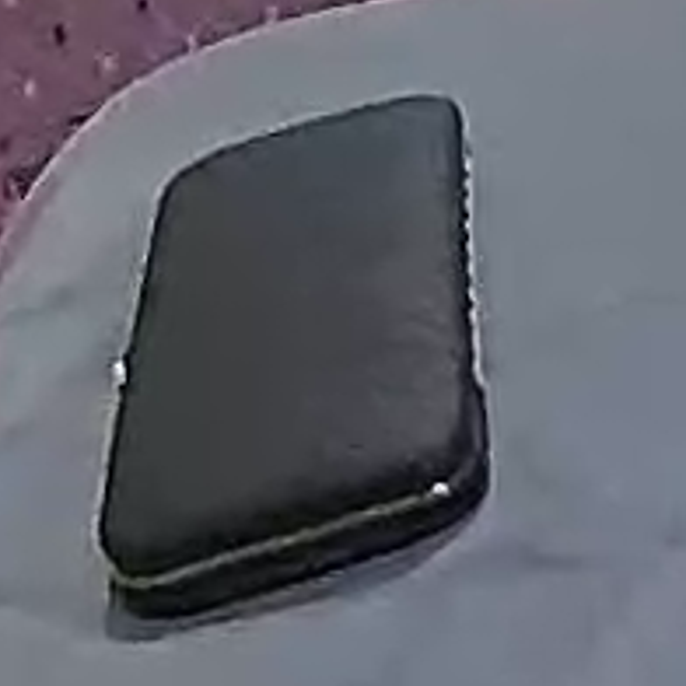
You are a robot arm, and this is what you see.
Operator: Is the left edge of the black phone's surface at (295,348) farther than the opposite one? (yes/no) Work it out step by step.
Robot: Normal (right, down, forward): [-0.30, -0.81, -0.49]
Result: Yes.
